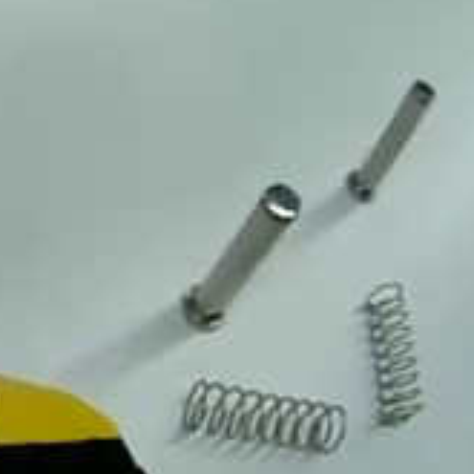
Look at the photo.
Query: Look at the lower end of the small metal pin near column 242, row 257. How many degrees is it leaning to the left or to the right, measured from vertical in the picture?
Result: 37 degrees left.
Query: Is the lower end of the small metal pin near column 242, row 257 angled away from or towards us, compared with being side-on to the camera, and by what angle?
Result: 48 degrees away.
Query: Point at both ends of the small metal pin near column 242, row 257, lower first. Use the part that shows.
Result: column 190, row 322 and column 291, row 189
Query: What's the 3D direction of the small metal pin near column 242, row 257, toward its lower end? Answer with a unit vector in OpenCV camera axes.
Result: (-0.41, 0.57, 0.71)
